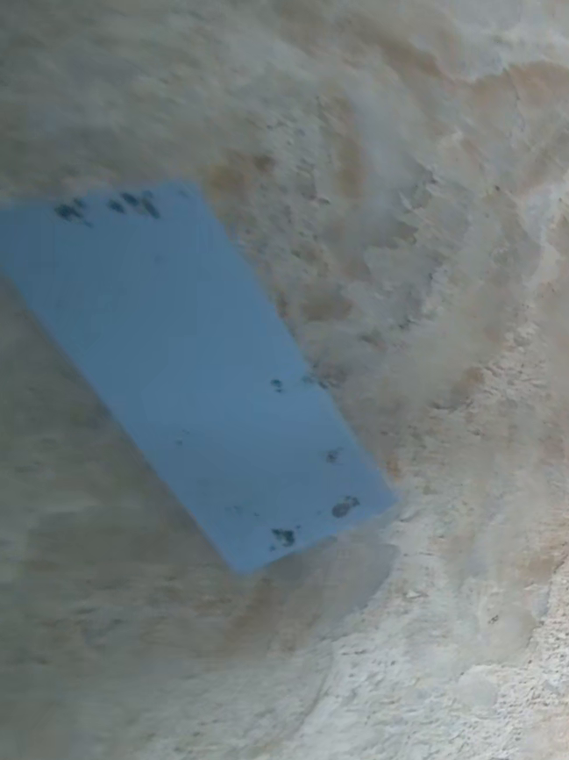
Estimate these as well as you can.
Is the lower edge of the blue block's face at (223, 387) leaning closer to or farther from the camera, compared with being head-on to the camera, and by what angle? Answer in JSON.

{"direction": "closer", "degrees": 9}

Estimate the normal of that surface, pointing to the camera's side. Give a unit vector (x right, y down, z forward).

[0.00, -0.18, -0.98]

